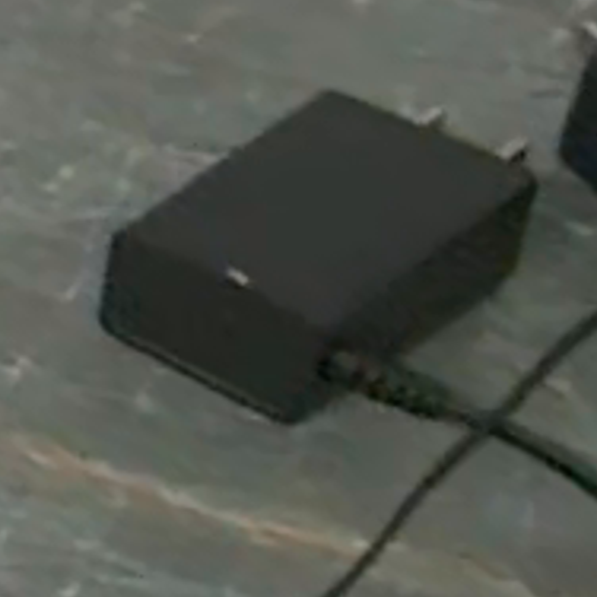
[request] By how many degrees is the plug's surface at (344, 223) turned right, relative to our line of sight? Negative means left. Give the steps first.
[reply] Normal (right, down, forward): [0.14, -0.69, -0.71]
Result: 11
